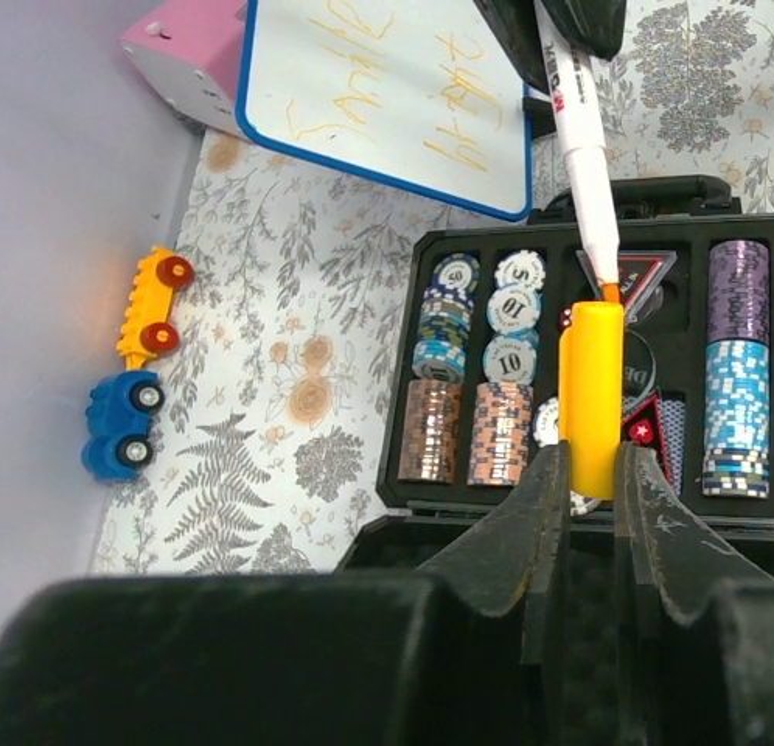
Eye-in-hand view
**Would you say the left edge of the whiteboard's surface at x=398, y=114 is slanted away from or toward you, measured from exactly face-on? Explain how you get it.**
Normal (right, down, forward): x=0.35, y=-0.27, z=-0.90
Result: toward me

